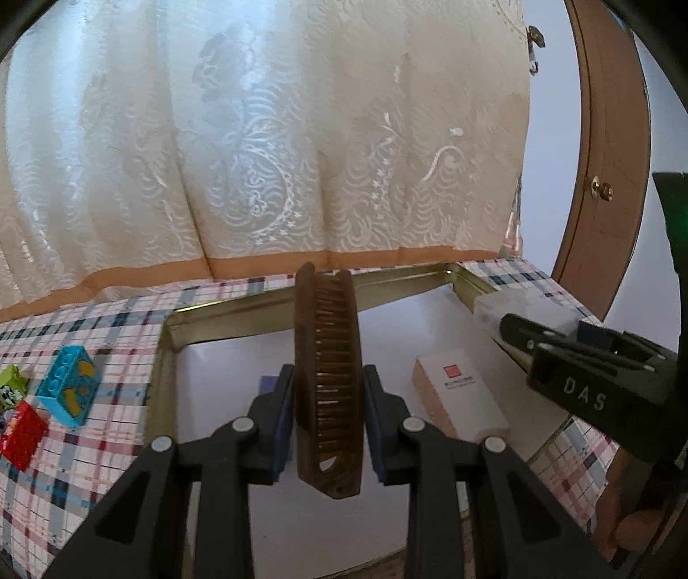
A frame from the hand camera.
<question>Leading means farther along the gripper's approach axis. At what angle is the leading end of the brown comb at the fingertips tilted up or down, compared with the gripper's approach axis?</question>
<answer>58° up</answer>
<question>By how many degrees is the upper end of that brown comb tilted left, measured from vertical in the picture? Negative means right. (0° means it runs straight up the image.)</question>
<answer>2</answer>
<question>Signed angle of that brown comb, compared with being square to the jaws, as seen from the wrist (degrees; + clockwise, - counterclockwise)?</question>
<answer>-3</answer>
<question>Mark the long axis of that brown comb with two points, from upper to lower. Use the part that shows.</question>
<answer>(x=322, y=262) and (x=332, y=498)</answer>
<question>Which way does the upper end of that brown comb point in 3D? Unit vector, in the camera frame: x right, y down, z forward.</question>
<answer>[-0.06, -0.94, 0.34]</answer>
